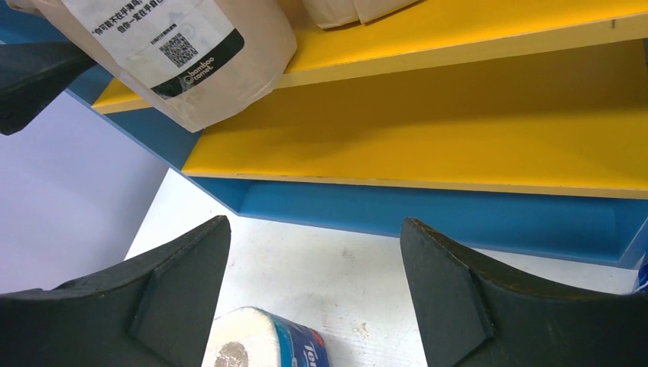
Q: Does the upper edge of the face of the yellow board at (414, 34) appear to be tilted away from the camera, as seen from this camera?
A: yes
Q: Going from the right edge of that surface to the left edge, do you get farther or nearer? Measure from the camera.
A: farther
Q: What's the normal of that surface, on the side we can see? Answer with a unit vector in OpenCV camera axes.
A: (-0.45, -0.49, -0.75)
